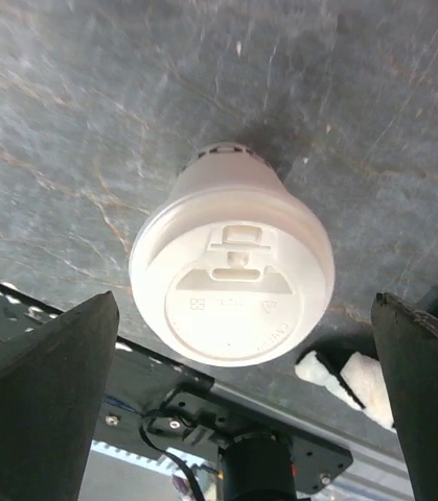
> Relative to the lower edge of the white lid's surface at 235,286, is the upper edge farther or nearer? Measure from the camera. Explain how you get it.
Normal (right, down, forward): x=0.03, y=0.53, z=-0.85
Result: nearer
